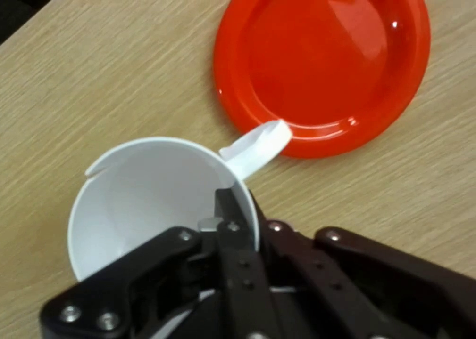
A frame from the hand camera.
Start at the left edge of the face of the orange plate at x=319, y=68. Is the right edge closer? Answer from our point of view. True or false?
false

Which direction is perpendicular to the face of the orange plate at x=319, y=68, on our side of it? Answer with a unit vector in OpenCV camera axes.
[0.10, 0.18, -0.98]

